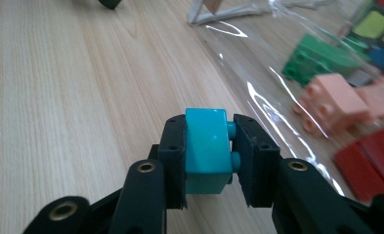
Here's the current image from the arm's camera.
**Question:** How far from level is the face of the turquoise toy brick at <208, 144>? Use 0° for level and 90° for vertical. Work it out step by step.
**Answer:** Normal (right, down, forward): [0.02, -0.64, -0.77]
Up: [0.08, -0.55, -0.83]
Result: 7 deg

